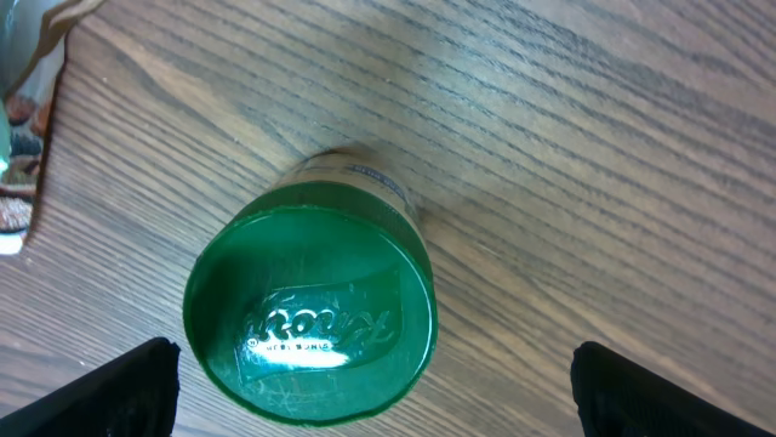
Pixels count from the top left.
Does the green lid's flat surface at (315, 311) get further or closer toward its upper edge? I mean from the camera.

closer

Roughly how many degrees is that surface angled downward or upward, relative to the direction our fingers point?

upward by 10 deg

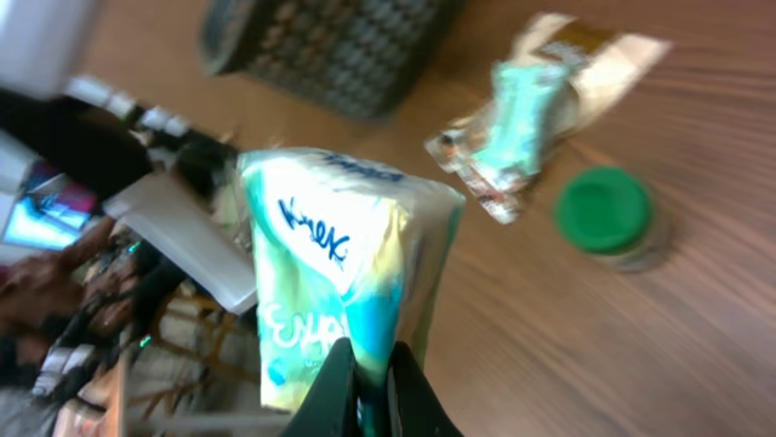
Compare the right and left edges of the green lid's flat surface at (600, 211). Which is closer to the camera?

the right edge

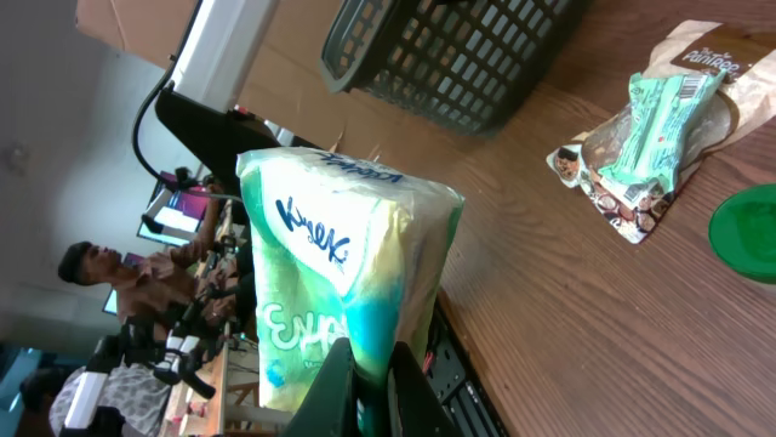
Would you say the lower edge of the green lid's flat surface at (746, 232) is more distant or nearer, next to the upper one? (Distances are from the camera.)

nearer

